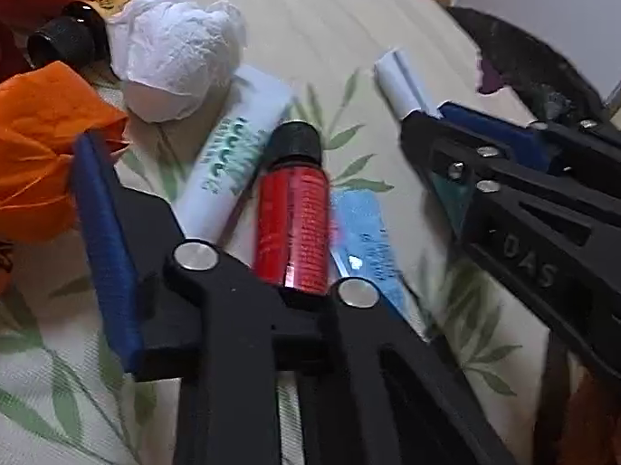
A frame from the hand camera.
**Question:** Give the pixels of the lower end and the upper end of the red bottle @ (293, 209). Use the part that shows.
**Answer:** (288, 296) and (293, 121)

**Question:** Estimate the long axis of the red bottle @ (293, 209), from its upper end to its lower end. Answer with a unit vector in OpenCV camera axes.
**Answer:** [0.02, 0.85, -0.53]

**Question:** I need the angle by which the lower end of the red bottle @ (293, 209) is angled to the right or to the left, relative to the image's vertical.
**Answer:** 2° left

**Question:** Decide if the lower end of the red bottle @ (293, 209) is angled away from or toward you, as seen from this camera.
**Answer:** Toward

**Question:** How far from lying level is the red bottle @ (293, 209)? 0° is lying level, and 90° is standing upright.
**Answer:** 3°

